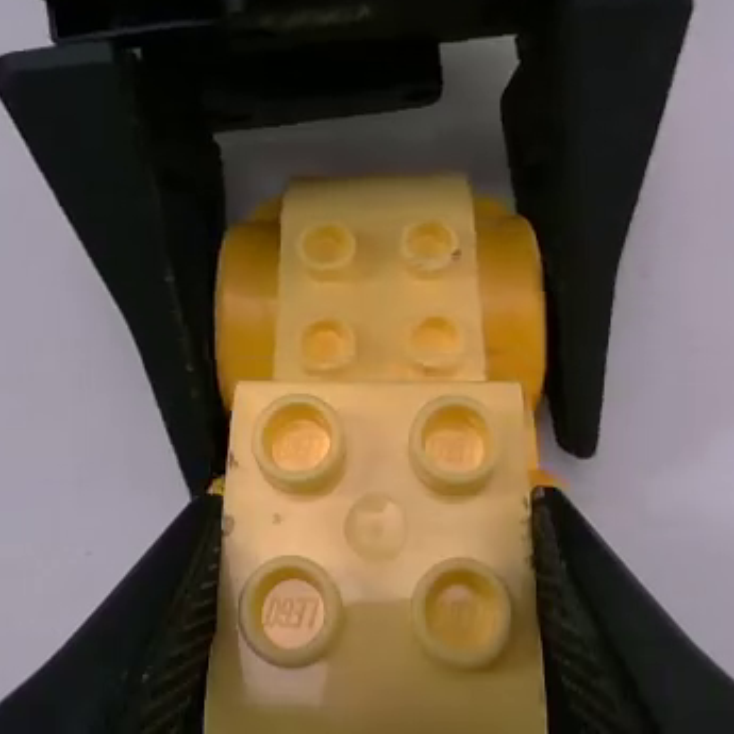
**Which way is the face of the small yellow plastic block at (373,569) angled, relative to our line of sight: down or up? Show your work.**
Normal (right, down, forward): (-0.05, -0.37, -0.93)
Result: up

